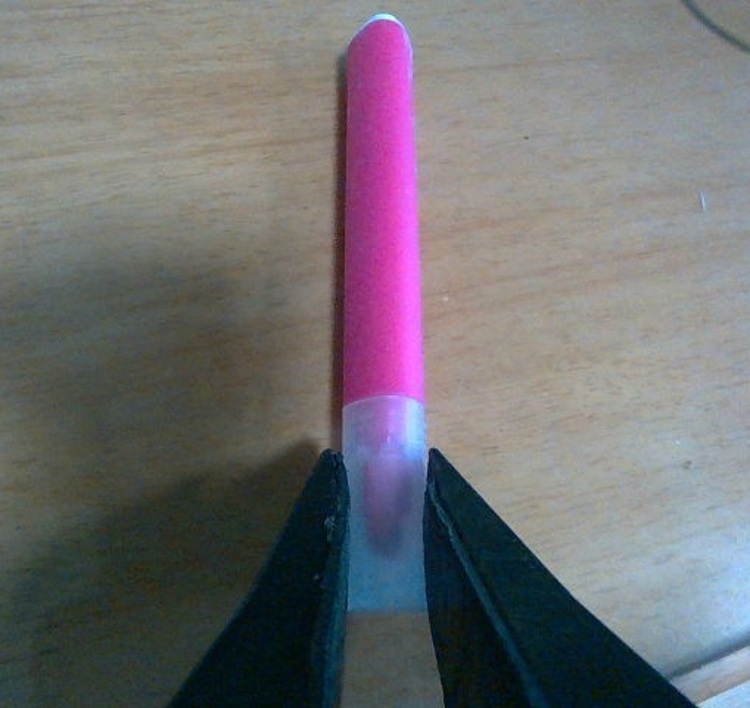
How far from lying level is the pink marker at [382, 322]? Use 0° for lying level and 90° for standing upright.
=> 0 deg
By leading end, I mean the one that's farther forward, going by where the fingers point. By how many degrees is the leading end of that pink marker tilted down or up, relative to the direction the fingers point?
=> 37 deg up
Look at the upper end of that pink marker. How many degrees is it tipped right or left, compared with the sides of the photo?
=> 1 deg left
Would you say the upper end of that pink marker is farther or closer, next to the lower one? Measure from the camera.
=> Farther
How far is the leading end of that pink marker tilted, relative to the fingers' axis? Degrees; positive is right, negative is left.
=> 1
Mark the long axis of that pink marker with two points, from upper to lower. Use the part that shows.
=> [377, 15] and [385, 610]
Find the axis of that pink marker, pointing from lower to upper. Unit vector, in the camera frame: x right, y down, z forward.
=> x=-0.01, y=-0.91, z=0.41
